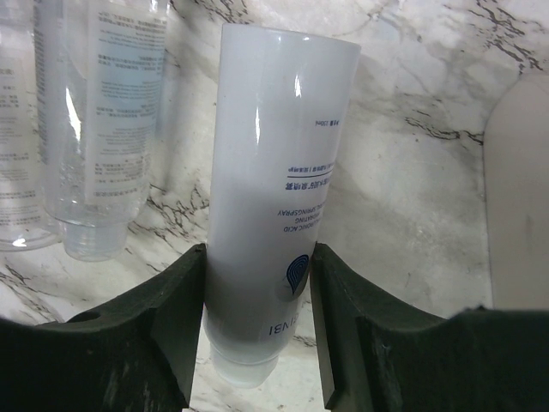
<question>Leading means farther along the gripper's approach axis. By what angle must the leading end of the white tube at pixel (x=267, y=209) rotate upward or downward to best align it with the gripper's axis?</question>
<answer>turn it 65 degrees down</answer>
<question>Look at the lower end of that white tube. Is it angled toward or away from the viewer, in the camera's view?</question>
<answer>away</answer>
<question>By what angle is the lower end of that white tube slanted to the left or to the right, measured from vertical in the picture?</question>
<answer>8 degrees left</answer>
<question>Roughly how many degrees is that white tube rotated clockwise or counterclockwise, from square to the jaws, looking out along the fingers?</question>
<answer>10 degrees CW</answer>
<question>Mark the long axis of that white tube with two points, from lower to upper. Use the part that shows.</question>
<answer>(x=242, y=386) and (x=293, y=32)</answer>
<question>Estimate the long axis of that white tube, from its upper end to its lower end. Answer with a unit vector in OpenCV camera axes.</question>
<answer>x=-0.14, y=0.90, z=0.41</answer>
